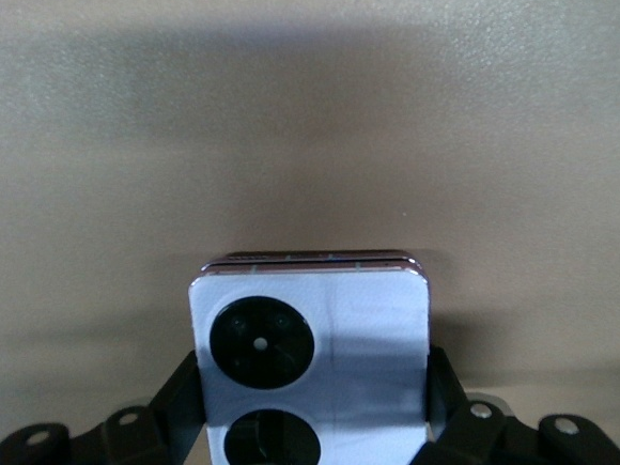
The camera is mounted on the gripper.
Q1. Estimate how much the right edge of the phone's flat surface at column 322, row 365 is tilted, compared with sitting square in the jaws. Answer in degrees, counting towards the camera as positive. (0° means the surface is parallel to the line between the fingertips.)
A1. -2

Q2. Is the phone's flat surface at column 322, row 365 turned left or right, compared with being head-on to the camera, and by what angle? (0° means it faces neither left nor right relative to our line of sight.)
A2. 0 deg.

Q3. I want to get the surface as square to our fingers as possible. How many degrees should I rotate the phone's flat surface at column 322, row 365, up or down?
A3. Turn it 3 deg up.

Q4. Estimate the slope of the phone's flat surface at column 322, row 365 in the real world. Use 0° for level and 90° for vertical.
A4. 11 deg.

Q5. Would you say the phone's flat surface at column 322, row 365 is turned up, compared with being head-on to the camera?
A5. No.

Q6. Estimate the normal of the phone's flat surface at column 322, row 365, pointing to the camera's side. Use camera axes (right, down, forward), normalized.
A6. [-0.04, 0.23, -0.97]

